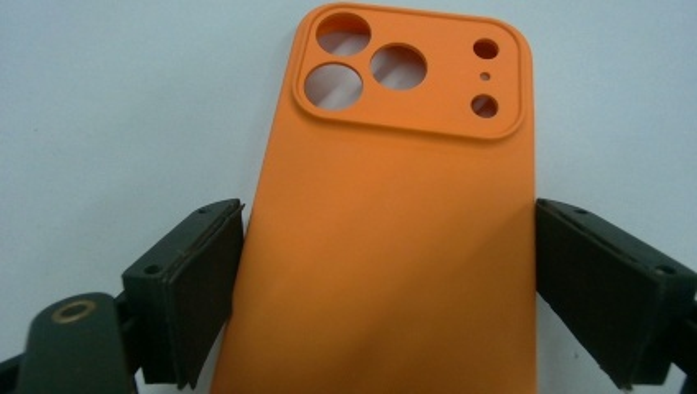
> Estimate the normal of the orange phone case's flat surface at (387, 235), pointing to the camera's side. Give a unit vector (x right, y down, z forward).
[-0.01, -0.27, -0.96]
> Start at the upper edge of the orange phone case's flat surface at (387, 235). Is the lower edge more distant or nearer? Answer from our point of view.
Nearer
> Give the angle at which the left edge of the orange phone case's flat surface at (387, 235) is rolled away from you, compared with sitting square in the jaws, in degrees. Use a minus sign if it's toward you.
0
